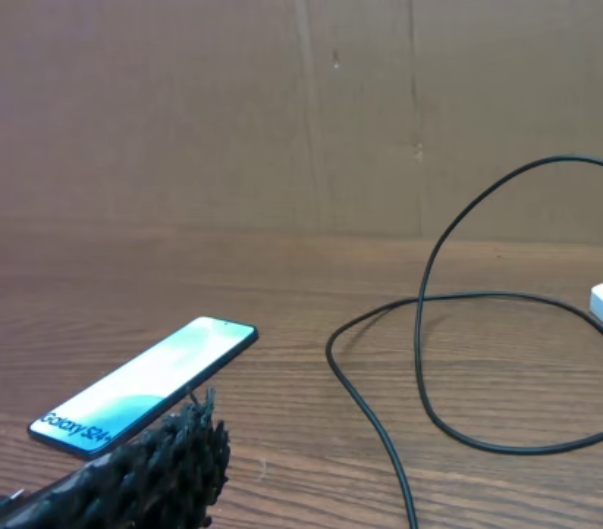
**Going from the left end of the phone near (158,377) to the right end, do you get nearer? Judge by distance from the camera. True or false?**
False

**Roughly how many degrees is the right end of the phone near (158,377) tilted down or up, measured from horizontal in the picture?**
36° up

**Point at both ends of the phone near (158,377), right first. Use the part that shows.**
(244,315) and (49,455)

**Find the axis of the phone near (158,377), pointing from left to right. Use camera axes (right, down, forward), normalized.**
x=0.59, y=-0.43, z=0.68

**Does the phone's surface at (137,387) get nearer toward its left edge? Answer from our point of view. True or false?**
False

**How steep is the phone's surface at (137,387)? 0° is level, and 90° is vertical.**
0°

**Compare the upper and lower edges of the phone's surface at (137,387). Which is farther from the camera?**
Upper

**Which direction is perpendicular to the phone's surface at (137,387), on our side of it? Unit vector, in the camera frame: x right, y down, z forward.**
x=-0.17, y=-0.89, z=-0.41

